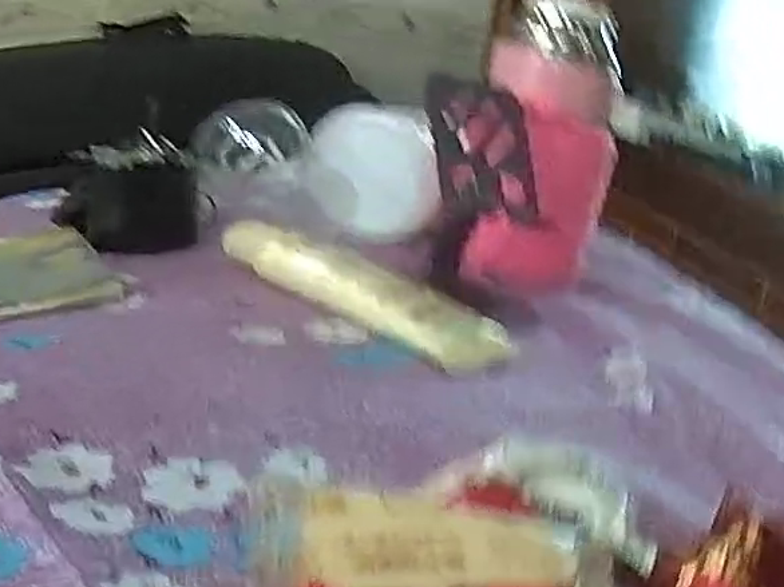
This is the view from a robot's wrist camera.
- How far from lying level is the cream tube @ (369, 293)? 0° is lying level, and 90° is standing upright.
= 5 degrees
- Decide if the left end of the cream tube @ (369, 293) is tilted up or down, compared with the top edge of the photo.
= Up
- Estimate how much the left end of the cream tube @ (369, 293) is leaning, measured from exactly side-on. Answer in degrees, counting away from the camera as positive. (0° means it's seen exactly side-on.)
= 32
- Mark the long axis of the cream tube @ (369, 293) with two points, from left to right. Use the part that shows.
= (225, 231) and (507, 367)
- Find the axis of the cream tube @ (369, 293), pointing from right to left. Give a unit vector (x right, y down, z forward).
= x=-0.78, y=-0.40, z=0.49
